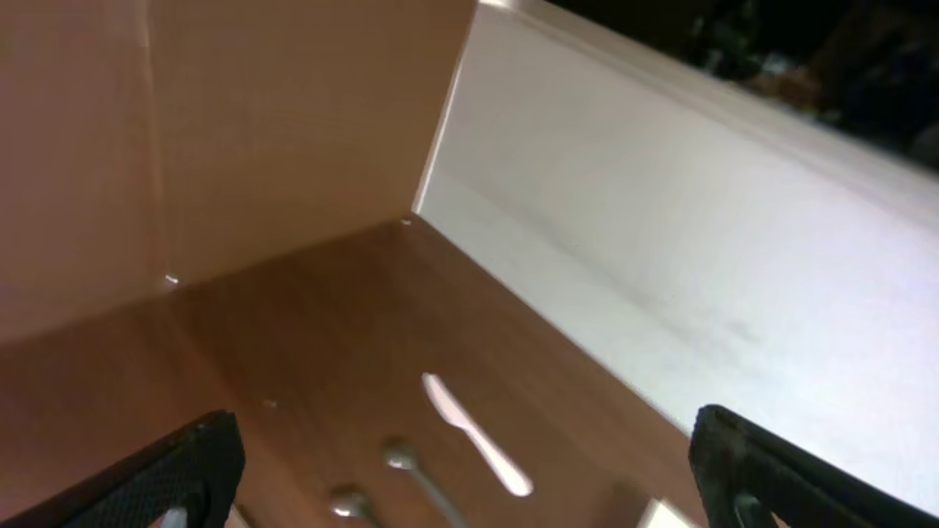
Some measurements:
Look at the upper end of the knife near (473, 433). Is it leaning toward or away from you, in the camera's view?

Away from me.

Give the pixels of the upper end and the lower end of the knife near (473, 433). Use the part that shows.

(421, 376) and (529, 495)

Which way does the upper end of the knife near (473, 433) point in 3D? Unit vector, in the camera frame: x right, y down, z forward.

x=-0.67, y=-0.59, z=0.45

